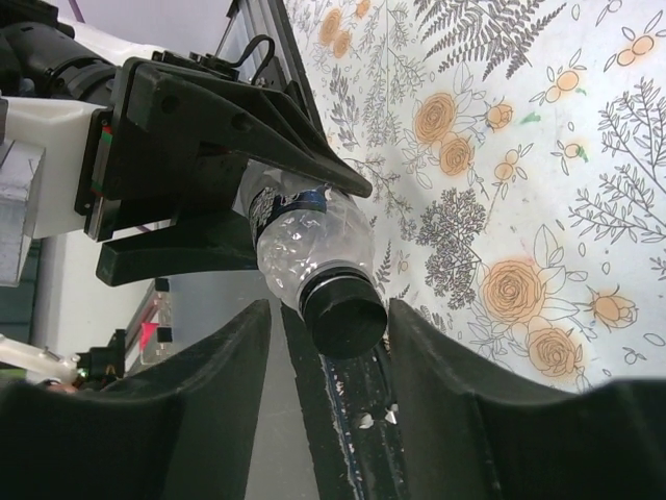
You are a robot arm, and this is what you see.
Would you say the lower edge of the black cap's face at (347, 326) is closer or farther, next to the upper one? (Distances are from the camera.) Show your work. Normal (right, down, forward): x=0.19, y=0.42, z=-0.89
Result: Farther
